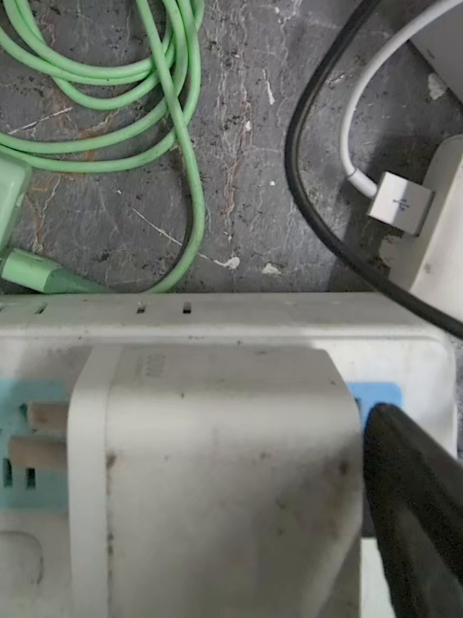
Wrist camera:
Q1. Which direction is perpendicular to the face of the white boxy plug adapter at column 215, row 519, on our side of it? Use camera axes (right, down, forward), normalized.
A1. [0.04, 0.27, -0.96]

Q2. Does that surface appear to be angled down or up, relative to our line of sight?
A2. down

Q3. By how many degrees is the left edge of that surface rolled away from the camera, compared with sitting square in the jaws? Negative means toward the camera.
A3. 6

